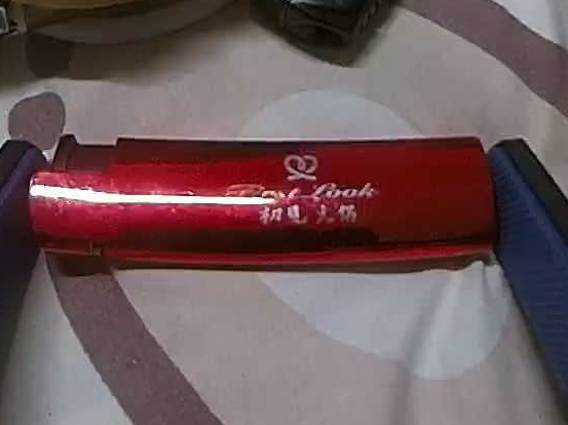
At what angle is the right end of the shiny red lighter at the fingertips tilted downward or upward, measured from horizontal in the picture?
0°
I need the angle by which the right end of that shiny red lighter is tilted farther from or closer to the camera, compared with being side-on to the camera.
0°
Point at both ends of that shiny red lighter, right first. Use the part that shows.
(493, 198) and (29, 196)
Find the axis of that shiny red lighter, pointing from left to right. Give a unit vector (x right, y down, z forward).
[1.00, 0.00, 0.04]
